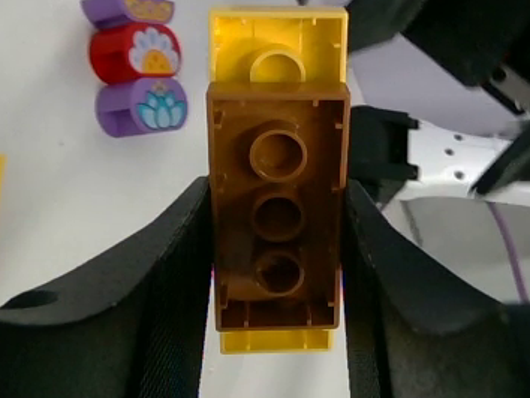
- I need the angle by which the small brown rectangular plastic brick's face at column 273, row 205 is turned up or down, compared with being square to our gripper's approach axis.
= up by 33°
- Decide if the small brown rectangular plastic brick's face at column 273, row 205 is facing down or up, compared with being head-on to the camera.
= down
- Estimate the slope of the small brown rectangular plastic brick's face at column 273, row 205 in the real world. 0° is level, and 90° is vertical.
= 65°
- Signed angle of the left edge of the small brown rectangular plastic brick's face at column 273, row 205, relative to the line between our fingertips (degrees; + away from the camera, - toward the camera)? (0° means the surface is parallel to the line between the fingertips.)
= -5
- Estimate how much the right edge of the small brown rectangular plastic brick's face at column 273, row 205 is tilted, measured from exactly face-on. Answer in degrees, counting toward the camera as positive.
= -2
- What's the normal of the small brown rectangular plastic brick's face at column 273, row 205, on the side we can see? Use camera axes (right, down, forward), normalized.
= (0.02, 0.42, -0.91)
